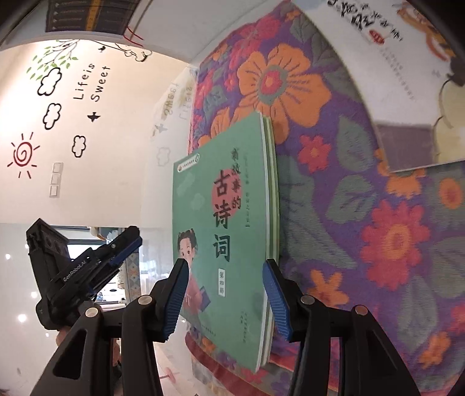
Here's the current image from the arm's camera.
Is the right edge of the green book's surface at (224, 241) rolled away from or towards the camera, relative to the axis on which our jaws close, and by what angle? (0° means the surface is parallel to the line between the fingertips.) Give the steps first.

Normal (right, down, forward): (-0.75, -0.10, -0.66)
Line between the fingertips: (1.00, 0.01, 0.06)
Result: 52 degrees towards the camera

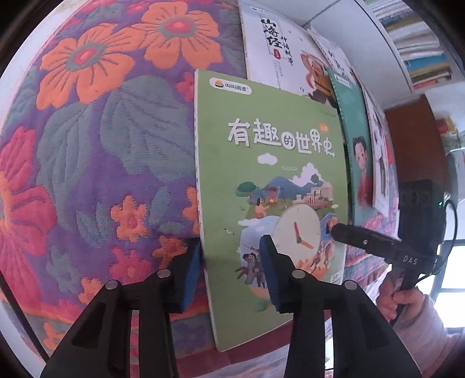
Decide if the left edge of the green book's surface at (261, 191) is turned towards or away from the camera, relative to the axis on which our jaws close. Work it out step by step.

Normal (right, down, forward): (0.40, -0.05, -0.91)
Line between the fingertips: (1.00, 0.01, 0.03)
Result: Towards the camera

